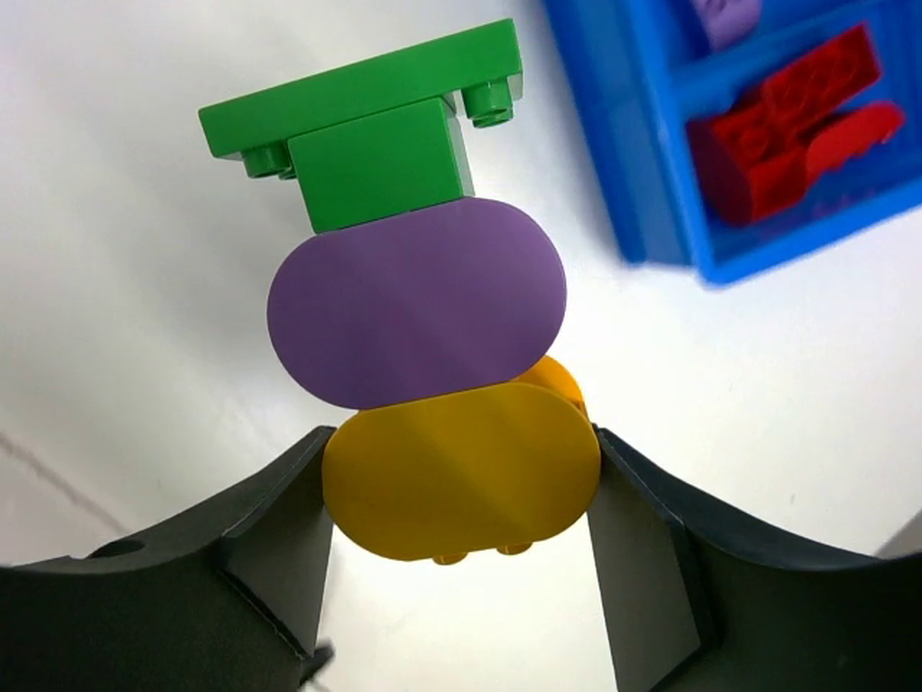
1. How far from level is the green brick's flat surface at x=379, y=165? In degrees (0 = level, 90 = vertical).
16 degrees
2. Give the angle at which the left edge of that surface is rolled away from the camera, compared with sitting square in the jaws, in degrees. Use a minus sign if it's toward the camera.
6
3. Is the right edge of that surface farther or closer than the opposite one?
closer
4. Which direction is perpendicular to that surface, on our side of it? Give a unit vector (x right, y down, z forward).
x=-0.11, y=0.23, z=-0.97
